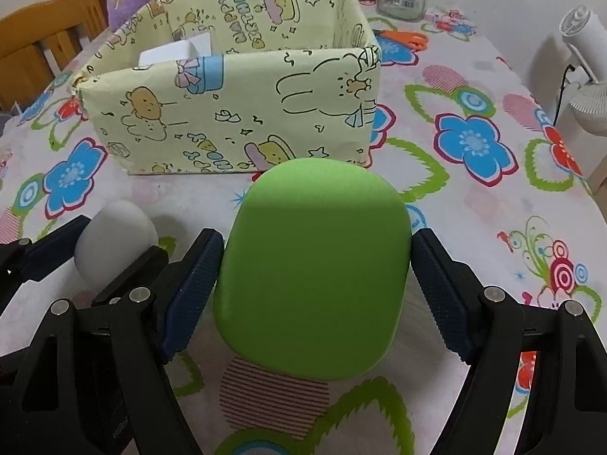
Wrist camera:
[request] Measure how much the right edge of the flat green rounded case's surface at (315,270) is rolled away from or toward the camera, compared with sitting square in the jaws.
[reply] 1 deg toward the camera
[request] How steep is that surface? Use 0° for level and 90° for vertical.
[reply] 10 deg
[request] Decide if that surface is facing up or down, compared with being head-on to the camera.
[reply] up
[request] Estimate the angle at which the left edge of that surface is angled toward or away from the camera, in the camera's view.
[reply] 1 deg away from the camera
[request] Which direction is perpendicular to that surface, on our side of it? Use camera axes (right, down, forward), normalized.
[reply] [-0.05, -0.31, -0.95]
